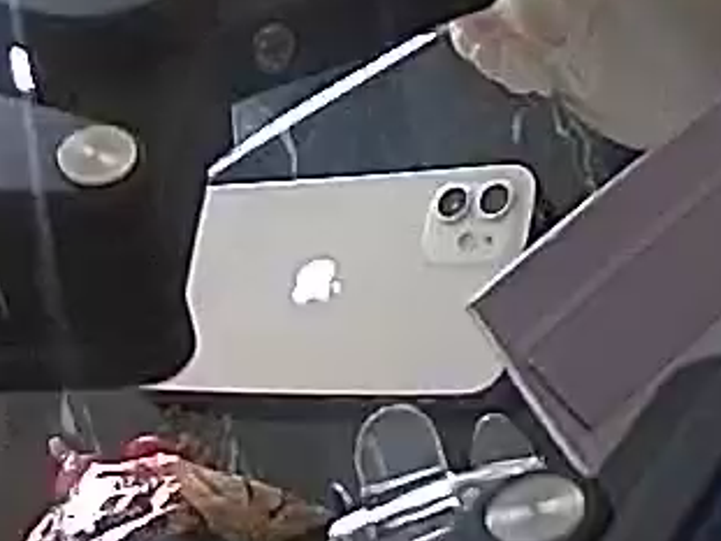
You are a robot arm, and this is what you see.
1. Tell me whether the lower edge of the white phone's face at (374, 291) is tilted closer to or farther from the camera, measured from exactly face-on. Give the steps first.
Normal (right, down, forward): x=-0.53, y=-0.51, z=-0.67
Result: Closer to the camera
